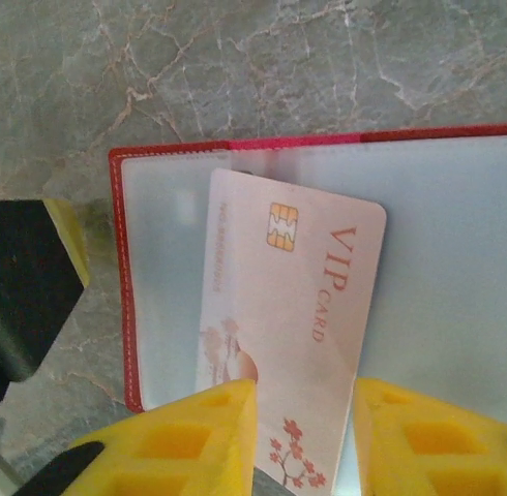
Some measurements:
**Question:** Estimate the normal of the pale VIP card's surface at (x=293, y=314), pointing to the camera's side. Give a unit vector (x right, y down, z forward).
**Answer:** x=-0.65, y=0.13, z=-0.75

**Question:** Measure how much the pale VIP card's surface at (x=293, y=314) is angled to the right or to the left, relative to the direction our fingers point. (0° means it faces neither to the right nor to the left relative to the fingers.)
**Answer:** Left by 35 deg

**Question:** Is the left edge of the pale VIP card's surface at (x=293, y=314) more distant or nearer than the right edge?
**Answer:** More distant

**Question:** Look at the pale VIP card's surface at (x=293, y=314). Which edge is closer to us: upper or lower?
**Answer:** Upper

